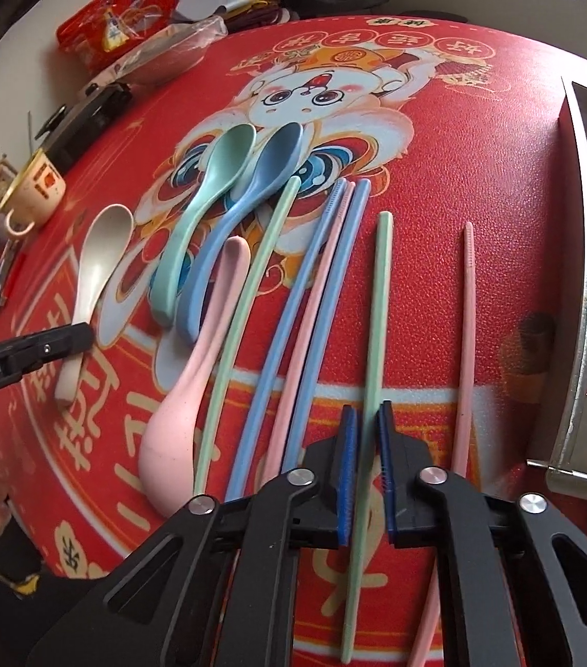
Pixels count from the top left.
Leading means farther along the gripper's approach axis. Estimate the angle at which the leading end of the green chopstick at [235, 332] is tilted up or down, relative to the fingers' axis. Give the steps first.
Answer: Ends: upper [297, 176]; lower [197, 495]
Axis, lower to upper (right, down, forward): [0.27, -0.94, 0.22]
Fingers: [0.21, -0.23, 0.95]
Result: 60 degrees up
